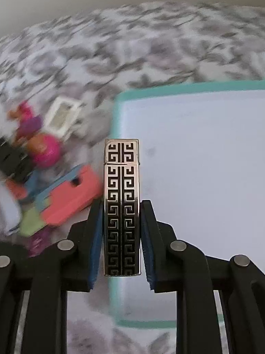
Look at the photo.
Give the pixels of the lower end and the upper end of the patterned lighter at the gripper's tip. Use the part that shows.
column 124, row 276 and column 118, row 139
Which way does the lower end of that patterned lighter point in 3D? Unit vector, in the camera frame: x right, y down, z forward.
x=0.06, y=0.98, z=-0.21
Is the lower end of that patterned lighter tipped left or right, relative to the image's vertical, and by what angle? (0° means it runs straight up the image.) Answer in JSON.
{"direction": "right", "degrees": 2}
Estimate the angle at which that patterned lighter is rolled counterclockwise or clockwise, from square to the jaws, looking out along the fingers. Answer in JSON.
{"direction": "counterclockwise", "degrees": 3}
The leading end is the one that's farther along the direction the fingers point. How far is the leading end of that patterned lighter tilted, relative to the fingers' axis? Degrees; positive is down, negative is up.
-55
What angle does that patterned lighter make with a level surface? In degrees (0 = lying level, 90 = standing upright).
8°
